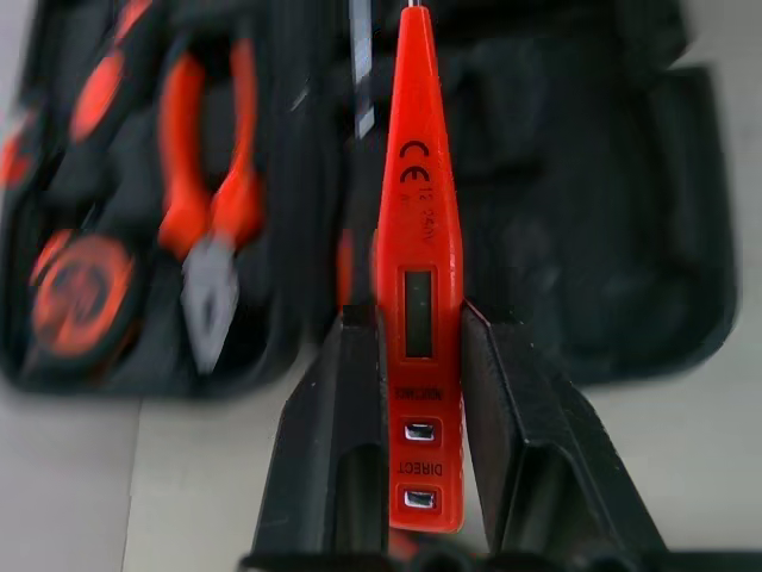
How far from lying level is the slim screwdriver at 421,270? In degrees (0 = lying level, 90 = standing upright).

11 degrees

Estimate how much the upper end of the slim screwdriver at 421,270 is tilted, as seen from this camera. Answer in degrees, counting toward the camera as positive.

-3

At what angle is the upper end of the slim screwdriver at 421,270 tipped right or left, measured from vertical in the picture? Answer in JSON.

{"direction": "left", "degrees": 1}

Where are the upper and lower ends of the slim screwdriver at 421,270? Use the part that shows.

413,0 and 427,532

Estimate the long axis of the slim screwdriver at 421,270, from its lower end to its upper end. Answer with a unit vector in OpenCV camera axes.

(-0.03, -1.00, 0.01)

